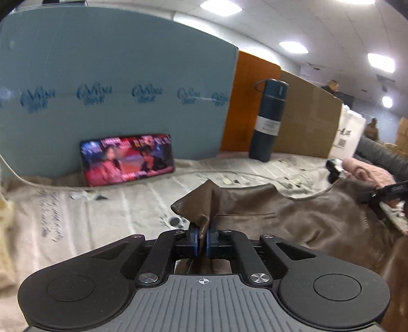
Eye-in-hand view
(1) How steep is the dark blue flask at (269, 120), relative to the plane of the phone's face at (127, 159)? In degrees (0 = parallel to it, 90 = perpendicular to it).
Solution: 28 degrees
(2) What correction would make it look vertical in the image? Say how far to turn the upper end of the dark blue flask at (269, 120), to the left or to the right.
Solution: turn it 15 degrees left
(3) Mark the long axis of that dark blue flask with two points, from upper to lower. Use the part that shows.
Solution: (279, 80) and (257, 160)
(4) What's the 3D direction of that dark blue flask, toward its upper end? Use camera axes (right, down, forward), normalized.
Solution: (0.19, -0.91, -0.37)
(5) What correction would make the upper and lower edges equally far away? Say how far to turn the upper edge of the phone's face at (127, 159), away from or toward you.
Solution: turn it 6 degrees toward me
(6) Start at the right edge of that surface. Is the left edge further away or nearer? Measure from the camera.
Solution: nearer
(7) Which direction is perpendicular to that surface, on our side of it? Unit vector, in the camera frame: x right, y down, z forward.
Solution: (0.66, -0.07, -0.74)
